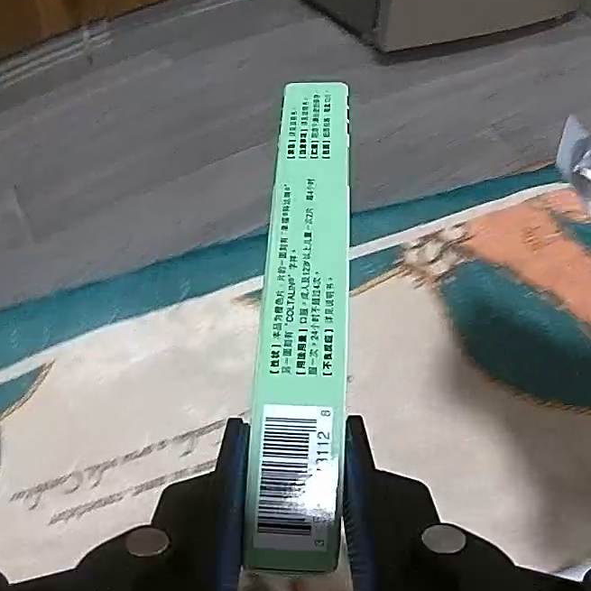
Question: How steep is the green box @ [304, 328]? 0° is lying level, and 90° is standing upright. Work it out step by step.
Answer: Ends: upper [320, 81]; lower [287, 575]
Axis, lower to upper (right, down, forward): [0.07, -0.88, 0.46]
Up: [0.03, -0.55, -0.84]
Result: 5 degrees.

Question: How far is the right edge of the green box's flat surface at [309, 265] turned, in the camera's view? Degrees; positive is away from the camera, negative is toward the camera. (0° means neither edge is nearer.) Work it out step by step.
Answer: Normal (right, down, forward): [-0.01, -0.45, -0.89]
Result: 0

